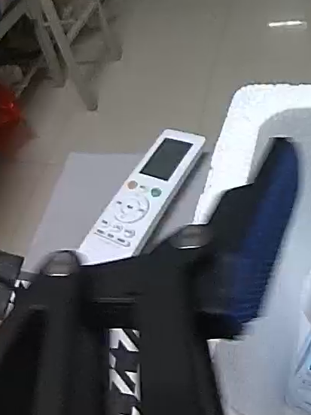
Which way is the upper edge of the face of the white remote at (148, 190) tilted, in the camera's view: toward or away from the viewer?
Away
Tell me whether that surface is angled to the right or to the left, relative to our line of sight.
Left
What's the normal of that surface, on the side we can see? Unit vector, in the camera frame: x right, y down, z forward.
x=-0.26, y=-0.63, z=-0.73
